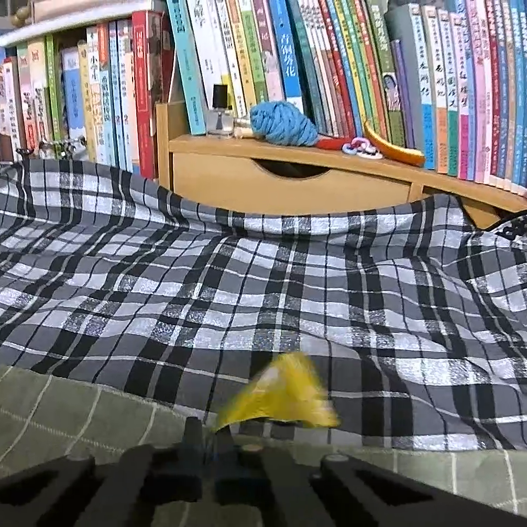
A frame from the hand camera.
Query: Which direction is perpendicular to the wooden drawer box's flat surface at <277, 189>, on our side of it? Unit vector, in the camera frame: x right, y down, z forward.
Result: [-0.10, -0.02, -0.99]
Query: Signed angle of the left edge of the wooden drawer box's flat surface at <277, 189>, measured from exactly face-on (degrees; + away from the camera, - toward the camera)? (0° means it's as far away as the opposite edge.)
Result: 4
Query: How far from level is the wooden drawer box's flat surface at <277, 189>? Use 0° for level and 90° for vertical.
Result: 64°.
